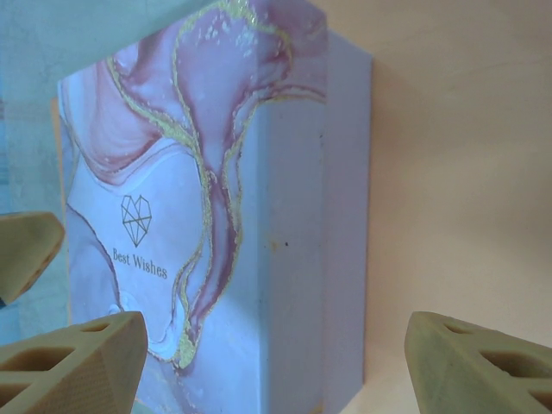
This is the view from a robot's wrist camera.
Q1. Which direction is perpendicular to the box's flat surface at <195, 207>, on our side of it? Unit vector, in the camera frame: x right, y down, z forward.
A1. x=-0.65, y=0.08, z=-0.76

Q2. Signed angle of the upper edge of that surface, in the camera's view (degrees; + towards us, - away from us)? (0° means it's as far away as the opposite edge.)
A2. 8

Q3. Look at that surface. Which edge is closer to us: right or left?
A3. the right edge

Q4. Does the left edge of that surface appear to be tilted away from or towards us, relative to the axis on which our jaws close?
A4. away from us

